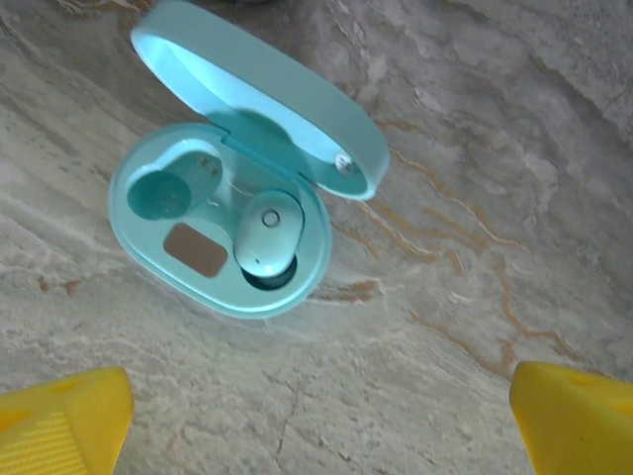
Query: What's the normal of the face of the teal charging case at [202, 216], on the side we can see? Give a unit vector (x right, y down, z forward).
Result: x=0.02, y=-0.13, z=-0.99
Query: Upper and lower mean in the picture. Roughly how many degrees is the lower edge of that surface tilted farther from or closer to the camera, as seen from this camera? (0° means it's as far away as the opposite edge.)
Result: 11° closer to the camera
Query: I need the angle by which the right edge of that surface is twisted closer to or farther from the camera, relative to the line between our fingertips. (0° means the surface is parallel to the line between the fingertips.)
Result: 2° farther from the camera
